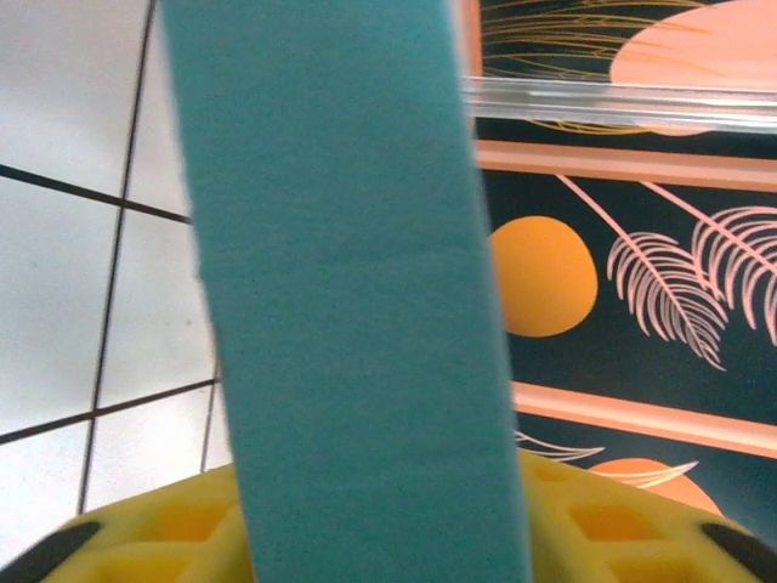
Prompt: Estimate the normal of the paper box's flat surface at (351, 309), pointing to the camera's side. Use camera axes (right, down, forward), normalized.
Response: [0.07, 0.06, -1.00]

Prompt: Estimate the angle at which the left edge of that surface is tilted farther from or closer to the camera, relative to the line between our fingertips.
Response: closer by 4°

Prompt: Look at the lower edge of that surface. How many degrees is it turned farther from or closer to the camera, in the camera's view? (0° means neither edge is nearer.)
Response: farther by 5°

